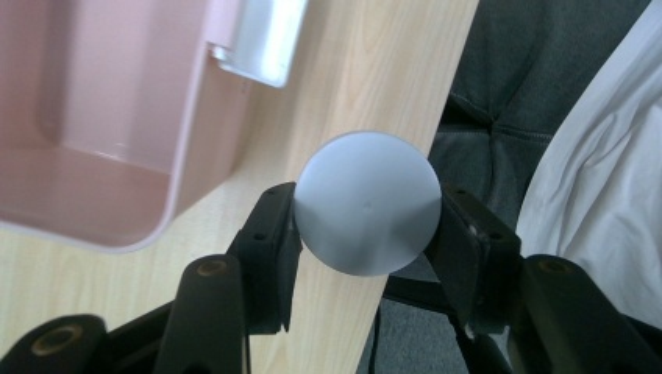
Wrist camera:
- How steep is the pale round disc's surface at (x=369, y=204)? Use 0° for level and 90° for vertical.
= 6 deg
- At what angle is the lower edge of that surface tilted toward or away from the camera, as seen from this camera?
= Away from the camera by 12 deg
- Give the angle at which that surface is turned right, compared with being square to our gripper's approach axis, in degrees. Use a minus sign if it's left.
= -1
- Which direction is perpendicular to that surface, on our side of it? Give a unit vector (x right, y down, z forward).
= (-0.01, 0.15, -0.99)
